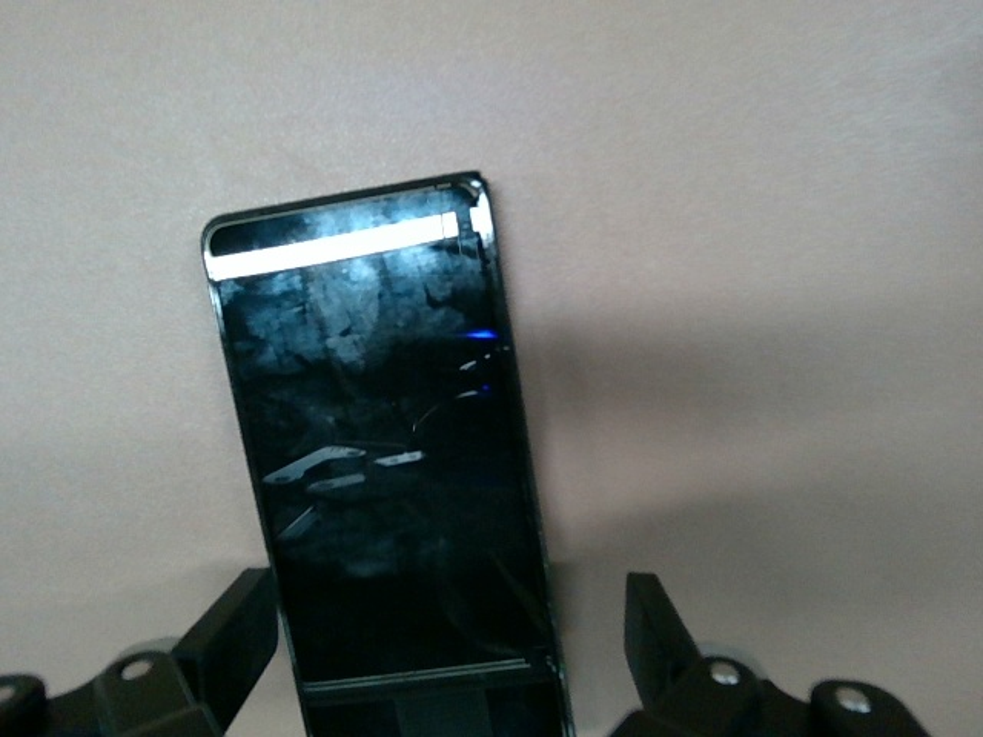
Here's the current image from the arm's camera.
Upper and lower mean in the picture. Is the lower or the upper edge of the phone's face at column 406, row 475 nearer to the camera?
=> the upper edge
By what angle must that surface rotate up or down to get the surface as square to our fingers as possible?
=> 0°
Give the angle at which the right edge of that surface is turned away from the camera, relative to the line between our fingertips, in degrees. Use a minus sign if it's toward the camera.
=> 0
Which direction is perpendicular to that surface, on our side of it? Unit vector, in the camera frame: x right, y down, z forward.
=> [0.00, 0.11, -0.99]
